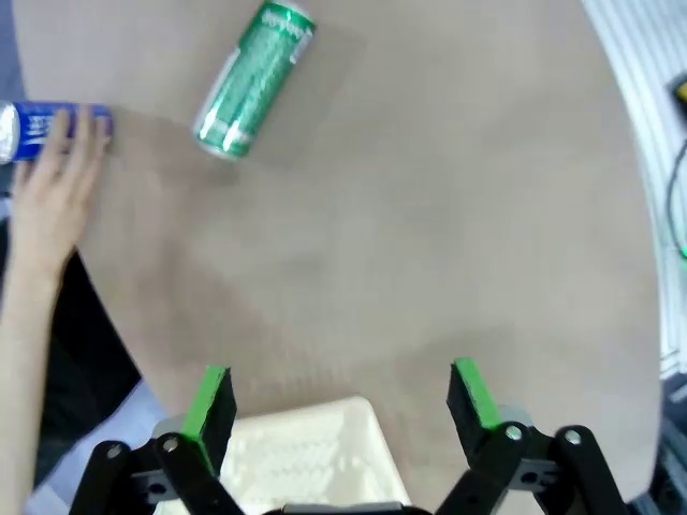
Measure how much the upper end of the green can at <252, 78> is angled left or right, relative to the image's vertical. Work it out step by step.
Ends: upper <296, 6>; lower <212, 153>
Result: 30° right.

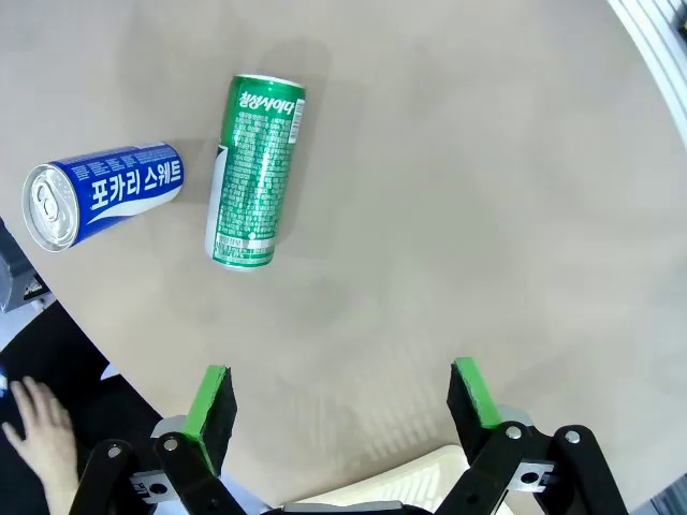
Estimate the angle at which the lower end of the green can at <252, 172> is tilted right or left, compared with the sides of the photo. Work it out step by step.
Ends: lower <237, 268>; upper <270, 76>
Result: 10° left.

